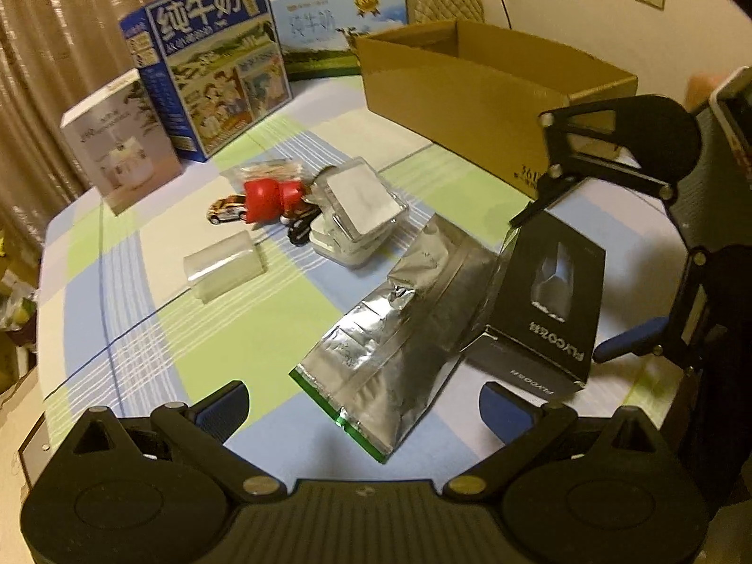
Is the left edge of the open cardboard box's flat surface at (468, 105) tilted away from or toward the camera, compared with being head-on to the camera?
Away
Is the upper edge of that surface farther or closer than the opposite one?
Closer
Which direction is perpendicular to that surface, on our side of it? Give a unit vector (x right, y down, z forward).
[-0.80, 0.54, -0.25]
